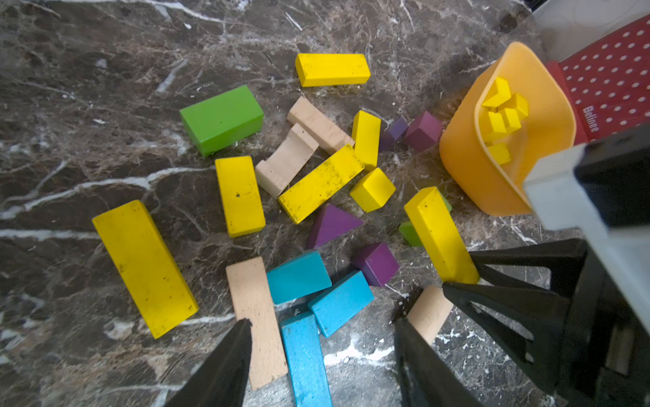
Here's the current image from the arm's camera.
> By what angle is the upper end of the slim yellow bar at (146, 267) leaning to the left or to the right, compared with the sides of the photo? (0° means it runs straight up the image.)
26° left
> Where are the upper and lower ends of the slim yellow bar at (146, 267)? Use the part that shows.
(116, 206) and (175, 326)
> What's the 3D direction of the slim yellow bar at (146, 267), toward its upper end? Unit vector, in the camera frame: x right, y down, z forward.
[-0.48, -0.87, 0.02]
